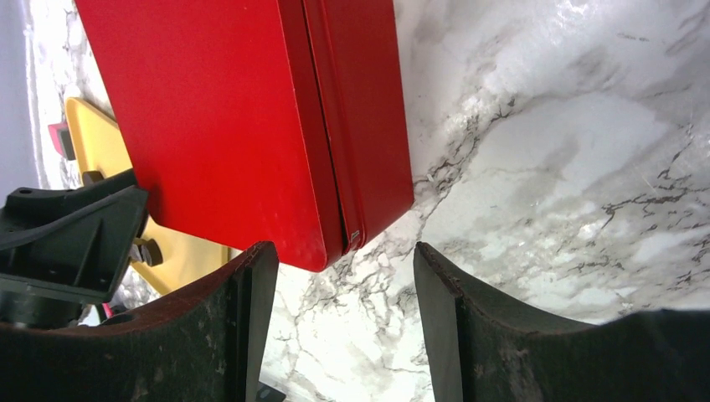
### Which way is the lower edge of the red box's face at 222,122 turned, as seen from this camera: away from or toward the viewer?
Away

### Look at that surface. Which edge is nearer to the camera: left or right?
Right

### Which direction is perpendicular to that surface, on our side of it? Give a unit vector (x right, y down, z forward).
[-0.60, 0.33, -0.73]

